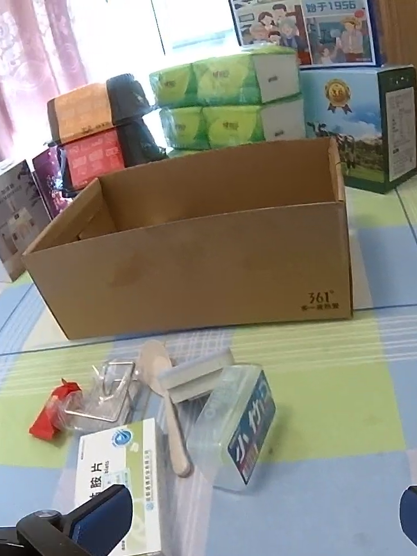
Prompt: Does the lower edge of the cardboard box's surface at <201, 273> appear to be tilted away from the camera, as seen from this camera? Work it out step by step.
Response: Normal (right, down, forward): x=-0.18, y=0.59, z=-0.78
Result: yes

